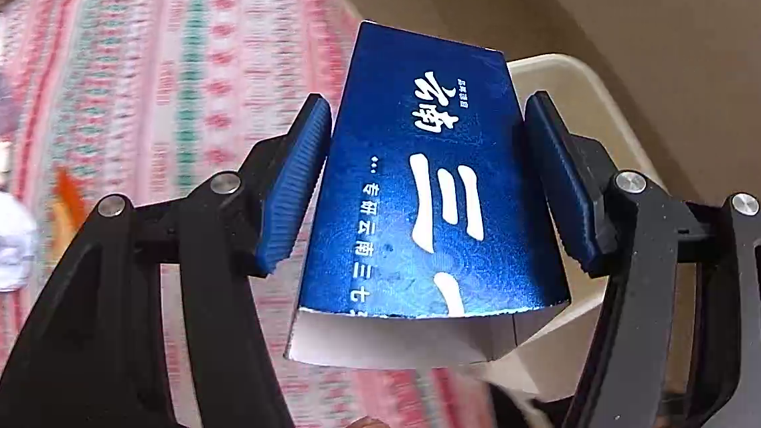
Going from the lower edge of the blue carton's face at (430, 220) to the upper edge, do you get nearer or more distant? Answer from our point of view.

more distant

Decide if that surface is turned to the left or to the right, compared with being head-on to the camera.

right

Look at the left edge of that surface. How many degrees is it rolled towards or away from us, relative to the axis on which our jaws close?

towards by 12 degrees

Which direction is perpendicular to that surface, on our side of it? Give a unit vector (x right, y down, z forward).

[0.14, -0.53, -0.84]

